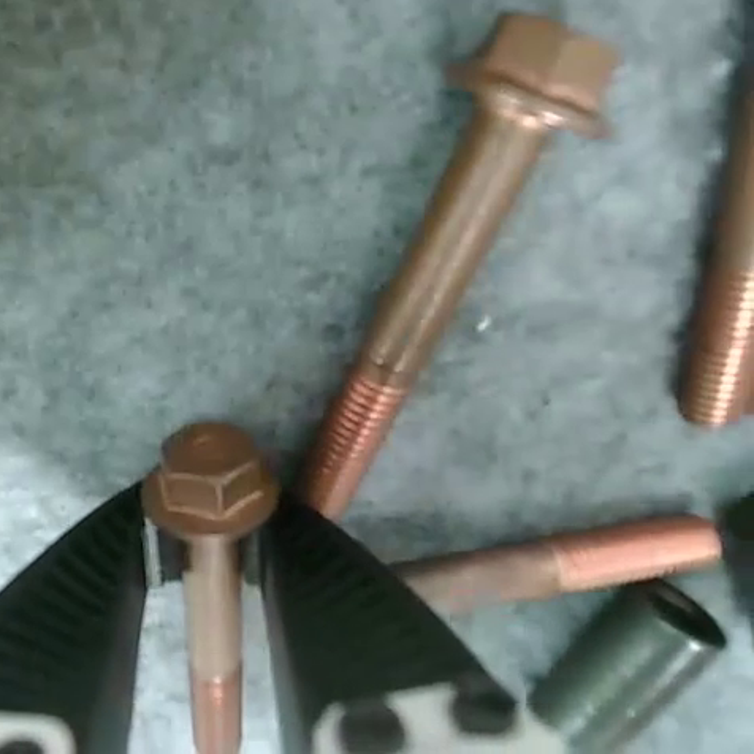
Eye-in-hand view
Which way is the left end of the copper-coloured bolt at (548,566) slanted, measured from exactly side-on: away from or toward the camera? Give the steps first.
Ends: left (398,592); right (719,536)
Axis, right to left (right, down, forward): x=-0.96, y=0.16, z=-0.21
Result: toward the camera
